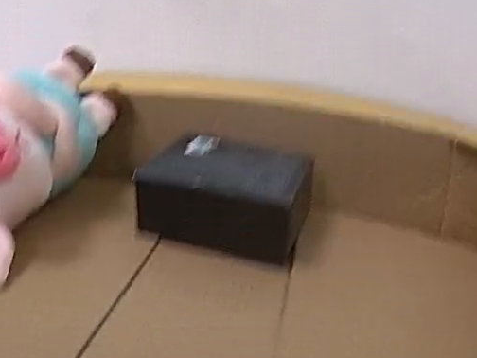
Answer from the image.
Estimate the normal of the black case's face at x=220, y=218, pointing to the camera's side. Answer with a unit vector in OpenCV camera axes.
(-0.25, 0.32, -0.92)

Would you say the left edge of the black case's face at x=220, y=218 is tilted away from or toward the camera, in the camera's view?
Away

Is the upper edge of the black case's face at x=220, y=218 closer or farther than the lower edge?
Closer

